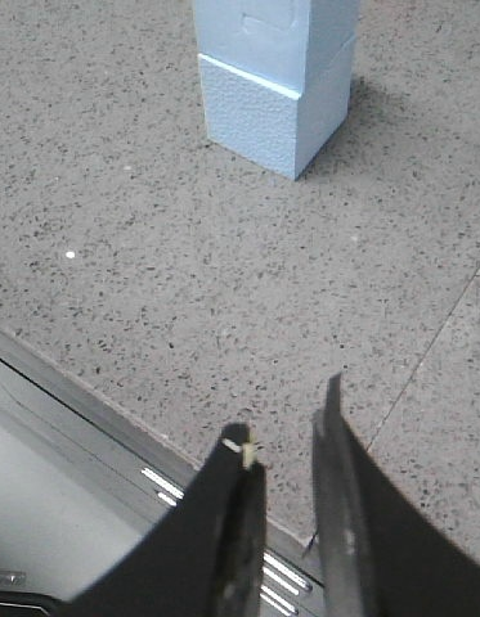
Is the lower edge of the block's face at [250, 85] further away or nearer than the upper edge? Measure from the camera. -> Further away
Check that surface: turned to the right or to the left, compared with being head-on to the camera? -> To the left
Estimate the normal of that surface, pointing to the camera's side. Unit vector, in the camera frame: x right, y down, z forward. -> (-0.54, 0.71, -0.45)
